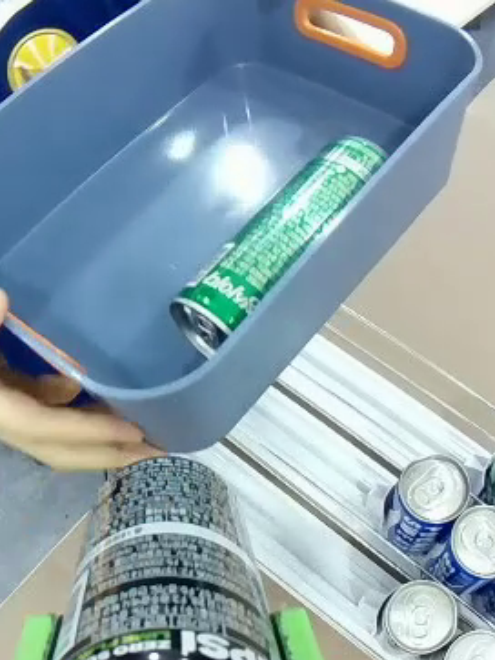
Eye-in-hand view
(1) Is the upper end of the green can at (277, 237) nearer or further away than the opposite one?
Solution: further away
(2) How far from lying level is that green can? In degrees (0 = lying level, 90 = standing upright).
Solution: 1°
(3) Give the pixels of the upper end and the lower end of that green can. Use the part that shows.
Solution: (370, 139) and (185, 337)
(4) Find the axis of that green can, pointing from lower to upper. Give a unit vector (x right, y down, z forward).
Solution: [0.62, -0.71, 0.34]
